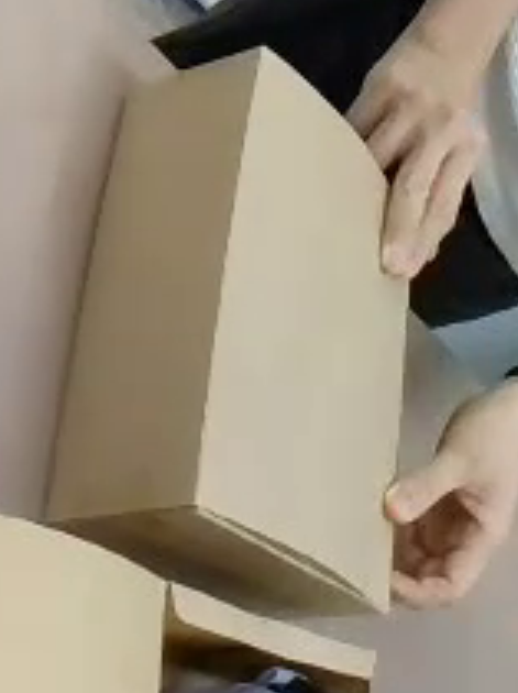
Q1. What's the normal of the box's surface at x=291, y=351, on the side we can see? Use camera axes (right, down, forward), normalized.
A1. x=0.83, y=-0.17, z=-0.53

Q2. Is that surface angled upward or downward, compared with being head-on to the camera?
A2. Up.

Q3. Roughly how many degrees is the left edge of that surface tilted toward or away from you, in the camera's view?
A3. Toward by 59°.

